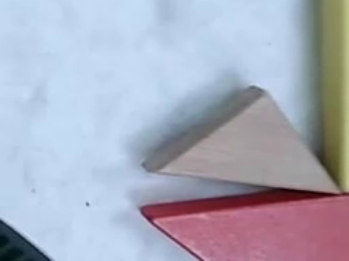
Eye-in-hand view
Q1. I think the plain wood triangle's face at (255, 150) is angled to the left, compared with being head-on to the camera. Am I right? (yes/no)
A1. No.

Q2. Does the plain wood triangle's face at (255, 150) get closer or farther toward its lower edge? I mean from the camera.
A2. Farther.

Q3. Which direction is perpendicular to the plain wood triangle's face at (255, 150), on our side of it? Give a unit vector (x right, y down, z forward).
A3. x=0.33, y=0.25, z=-0.91

